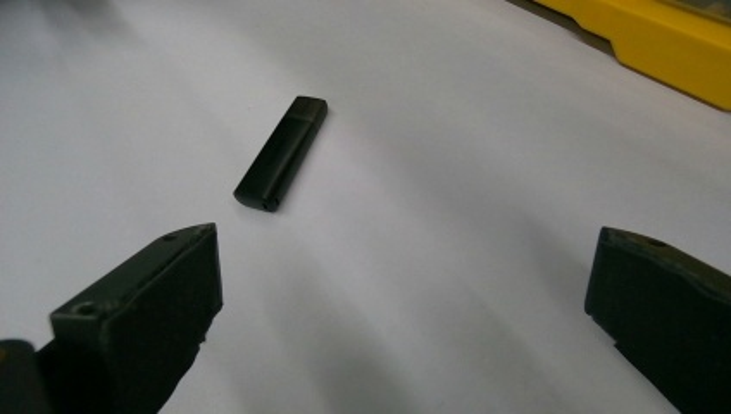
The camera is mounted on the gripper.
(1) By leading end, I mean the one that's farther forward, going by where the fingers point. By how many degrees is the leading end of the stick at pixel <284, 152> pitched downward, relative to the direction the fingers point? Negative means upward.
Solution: -40
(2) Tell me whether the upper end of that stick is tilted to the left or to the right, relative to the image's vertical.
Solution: To the right
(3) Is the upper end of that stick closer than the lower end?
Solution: No
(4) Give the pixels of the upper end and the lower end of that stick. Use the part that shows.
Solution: <317, 95> and <250, 208>
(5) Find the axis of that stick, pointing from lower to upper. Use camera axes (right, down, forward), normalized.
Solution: [0.32, -0.80, 0.51]
